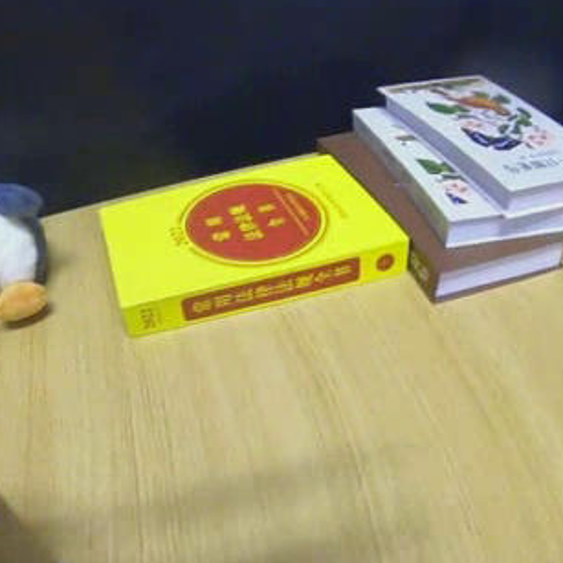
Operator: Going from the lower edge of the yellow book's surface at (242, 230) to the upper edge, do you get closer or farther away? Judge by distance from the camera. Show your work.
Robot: Normal (right, down, forward): [-0.02, -0.76, -0.65]
Result: Farther away.
